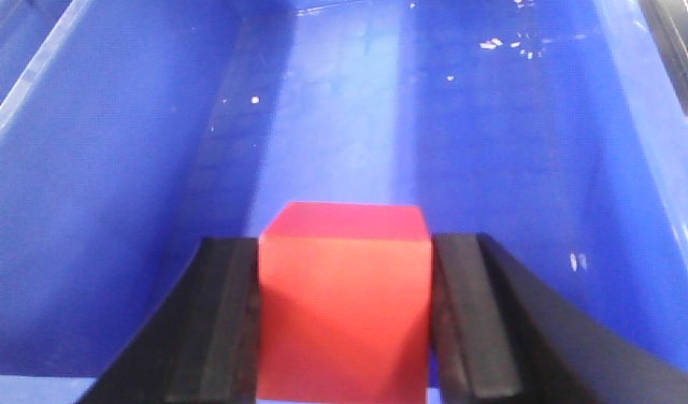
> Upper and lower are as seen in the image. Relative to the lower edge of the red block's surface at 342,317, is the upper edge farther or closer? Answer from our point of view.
closer
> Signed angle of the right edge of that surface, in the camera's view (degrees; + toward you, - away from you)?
1
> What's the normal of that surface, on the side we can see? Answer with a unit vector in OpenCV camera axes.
x=-0.01, y=0.21, z=-0.98
